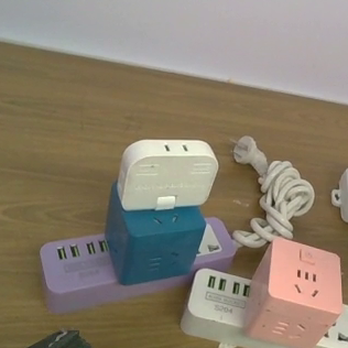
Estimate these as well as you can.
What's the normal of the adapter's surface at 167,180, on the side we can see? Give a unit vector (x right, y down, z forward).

[0.26, 0.68, -0.69]

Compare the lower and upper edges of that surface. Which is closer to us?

upper

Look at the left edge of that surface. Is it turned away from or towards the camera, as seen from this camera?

towards

